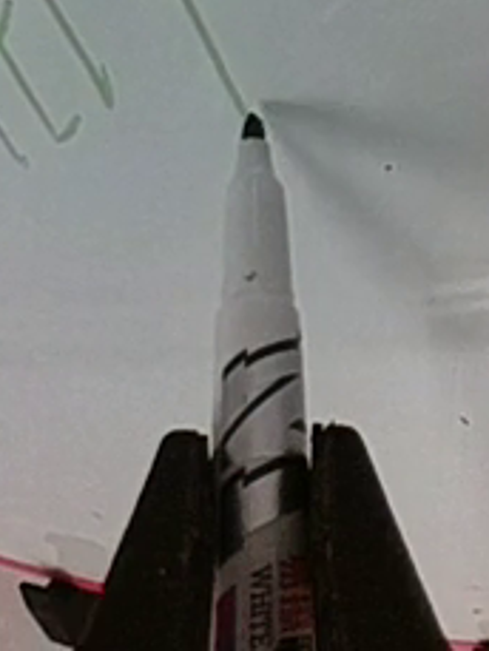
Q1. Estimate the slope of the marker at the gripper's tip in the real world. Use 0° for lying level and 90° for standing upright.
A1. 22°

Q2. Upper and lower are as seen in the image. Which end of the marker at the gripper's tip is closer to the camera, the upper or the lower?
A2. the lower end

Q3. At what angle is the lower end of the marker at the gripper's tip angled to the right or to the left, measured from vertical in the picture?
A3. 2° to the right

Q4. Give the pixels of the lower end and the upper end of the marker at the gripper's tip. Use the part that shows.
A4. 268,650 and 253,115

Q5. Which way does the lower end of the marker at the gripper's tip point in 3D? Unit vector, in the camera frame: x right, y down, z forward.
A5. (0.01, 0.72, -0.69)

